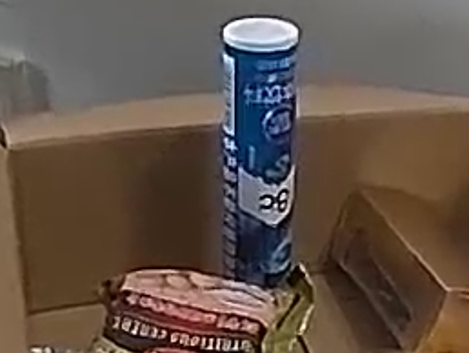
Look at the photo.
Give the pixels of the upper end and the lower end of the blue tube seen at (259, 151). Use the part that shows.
(260, 17) and (258, 286)
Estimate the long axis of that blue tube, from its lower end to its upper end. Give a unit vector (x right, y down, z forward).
[0.00, -0.88, -0.47]
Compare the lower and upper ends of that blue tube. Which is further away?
Lower.
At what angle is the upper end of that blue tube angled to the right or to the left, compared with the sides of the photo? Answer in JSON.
{"direction": "none", "degrees": 0}
